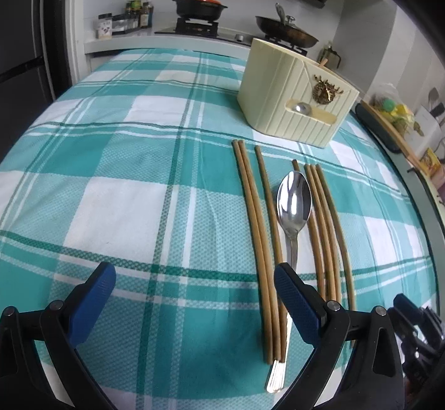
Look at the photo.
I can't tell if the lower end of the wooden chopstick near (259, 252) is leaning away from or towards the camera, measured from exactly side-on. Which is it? Towards the camera.
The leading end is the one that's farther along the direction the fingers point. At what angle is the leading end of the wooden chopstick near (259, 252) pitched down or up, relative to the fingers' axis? Up by 42°.
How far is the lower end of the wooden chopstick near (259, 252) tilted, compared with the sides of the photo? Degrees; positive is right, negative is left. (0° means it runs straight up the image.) 9
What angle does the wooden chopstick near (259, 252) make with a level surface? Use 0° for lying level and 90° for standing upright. 0°.
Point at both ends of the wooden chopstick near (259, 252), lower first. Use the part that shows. (269, 364) and (234, 140)
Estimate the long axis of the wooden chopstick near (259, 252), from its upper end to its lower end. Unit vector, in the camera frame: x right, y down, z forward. [0.10, 0.83, -0.55]
